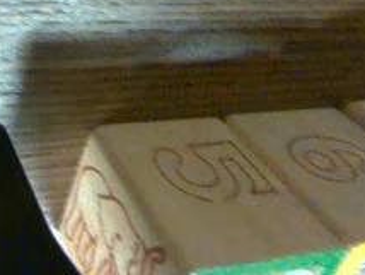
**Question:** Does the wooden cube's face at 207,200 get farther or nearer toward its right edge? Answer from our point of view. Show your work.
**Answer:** Normal (right, down, forward): [0.29, -0.73, -0.61]
Result: Farther

